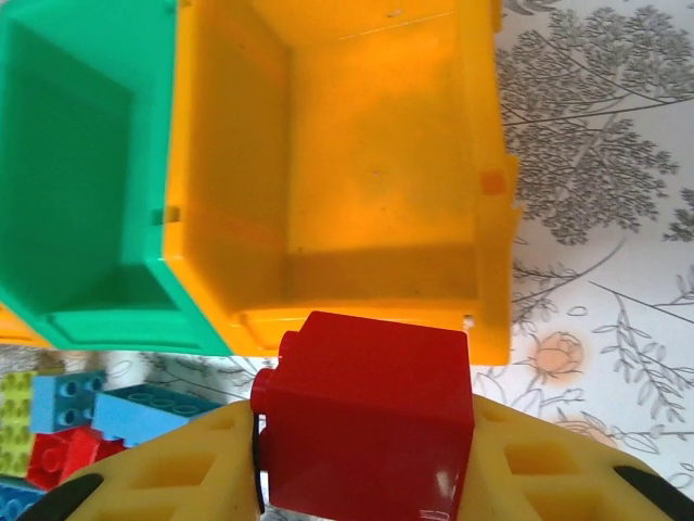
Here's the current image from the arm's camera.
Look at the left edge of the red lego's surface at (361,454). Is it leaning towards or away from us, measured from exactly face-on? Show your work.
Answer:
Normal (right, down, forward): (-0.15, 0.25, -0.96)
Result: away from us
